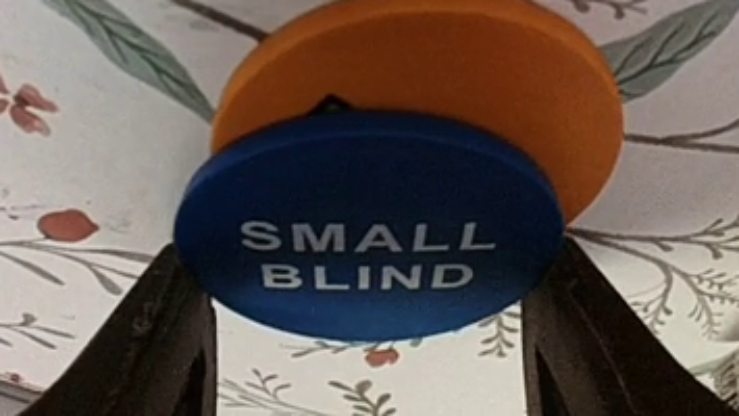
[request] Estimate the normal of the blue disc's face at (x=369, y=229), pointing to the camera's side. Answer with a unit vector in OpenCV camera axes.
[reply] x=0.01, y=0.78, z=-0.63
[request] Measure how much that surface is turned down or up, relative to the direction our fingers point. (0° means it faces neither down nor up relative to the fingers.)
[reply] down by 2 degrees
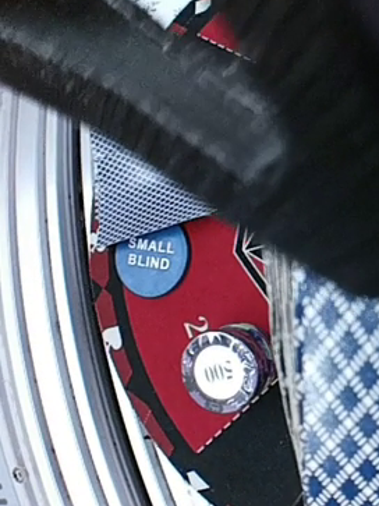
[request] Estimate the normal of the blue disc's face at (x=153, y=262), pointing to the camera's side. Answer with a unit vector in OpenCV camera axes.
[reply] x=-0.34, y=-0.15, z=-0.93
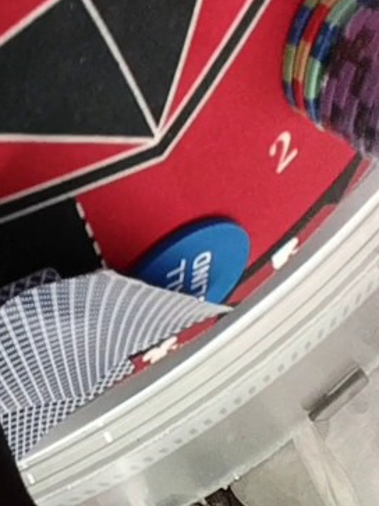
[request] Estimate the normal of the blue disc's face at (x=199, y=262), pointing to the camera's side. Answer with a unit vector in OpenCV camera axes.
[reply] x=0.55, y=0.63, z=-0.54
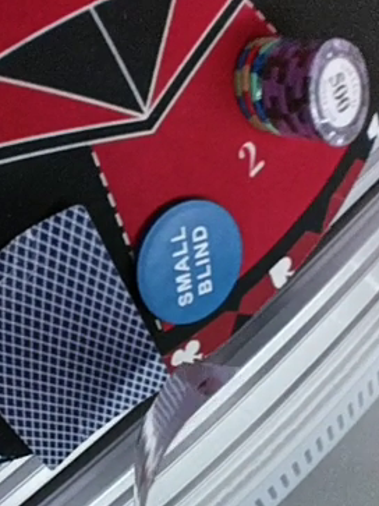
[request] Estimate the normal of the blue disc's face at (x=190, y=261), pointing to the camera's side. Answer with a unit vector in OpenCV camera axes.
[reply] x=0.56, y=0.22, z=-0.80
